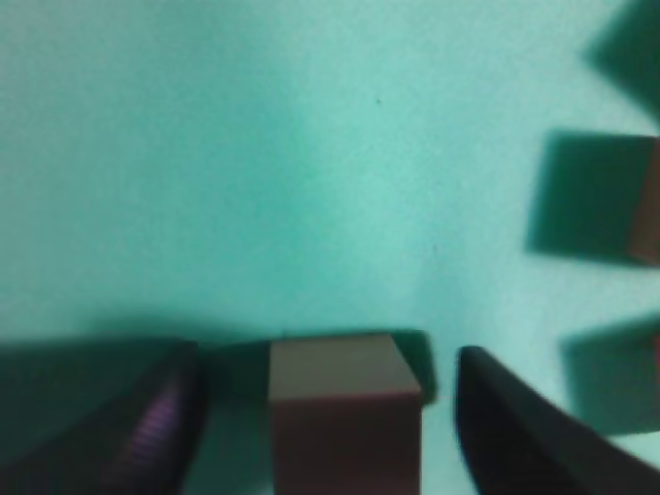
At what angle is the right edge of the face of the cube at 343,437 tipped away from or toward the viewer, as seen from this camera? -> Away from the viewer by 8°.
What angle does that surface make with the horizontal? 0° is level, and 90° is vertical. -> 2°.
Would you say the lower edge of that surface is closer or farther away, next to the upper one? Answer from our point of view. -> Farther away.
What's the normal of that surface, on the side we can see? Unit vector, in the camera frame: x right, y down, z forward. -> [0.09, 0.19, -0.98]
